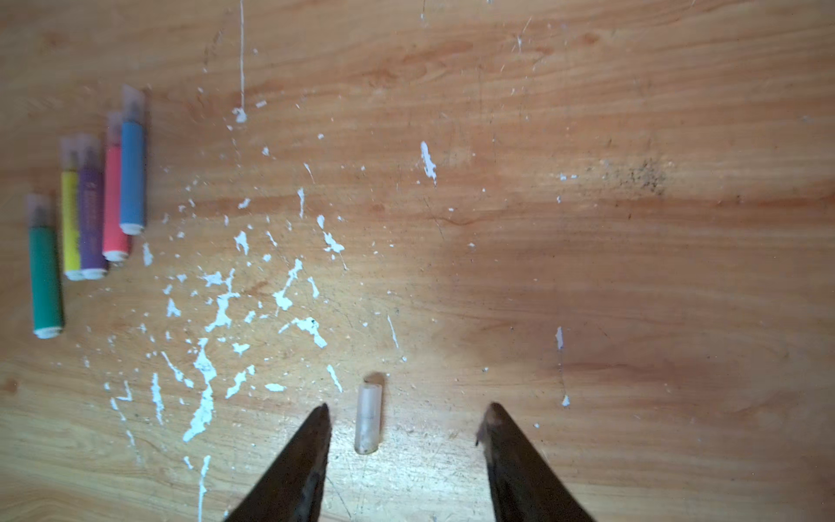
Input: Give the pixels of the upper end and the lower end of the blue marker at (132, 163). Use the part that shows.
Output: (133, 87) and (132, 235)
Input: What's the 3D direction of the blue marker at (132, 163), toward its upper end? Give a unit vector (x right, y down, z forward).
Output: (-0.21, -0.96, 0.19)
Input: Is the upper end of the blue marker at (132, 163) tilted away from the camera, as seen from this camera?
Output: yes
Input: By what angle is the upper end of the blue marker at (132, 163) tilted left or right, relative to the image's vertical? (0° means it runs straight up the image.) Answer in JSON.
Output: {"direction": "none", "degrees": 0}
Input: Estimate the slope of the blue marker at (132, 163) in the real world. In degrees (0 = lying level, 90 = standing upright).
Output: 0 degrees
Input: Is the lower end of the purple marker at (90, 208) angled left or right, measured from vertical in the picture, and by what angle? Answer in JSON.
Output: {"direction": "right", "degrees": 1}
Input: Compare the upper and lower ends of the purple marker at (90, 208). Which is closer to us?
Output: lower
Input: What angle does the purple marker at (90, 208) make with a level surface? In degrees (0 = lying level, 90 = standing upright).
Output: 2 degrees
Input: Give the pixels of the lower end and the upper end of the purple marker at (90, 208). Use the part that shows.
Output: (91, 279) and (90, 134)
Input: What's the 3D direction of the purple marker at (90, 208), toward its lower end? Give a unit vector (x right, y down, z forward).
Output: (0.30, 0.93, -0.22)
